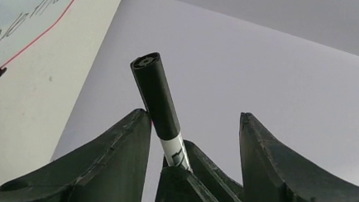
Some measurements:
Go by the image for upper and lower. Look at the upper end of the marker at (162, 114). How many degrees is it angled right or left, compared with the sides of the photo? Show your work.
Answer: Ends: upper (143, 56); lower (182, 174)
Result: 18° left
